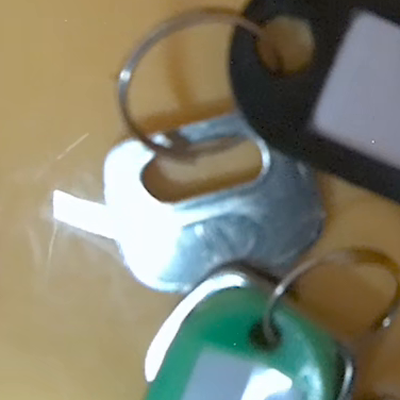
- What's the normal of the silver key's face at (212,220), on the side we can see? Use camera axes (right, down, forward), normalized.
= (-0.25, 0.43, -0.87)
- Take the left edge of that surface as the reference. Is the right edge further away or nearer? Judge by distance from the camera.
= Nearer.
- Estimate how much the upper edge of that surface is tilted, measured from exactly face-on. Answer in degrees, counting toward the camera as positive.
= 28
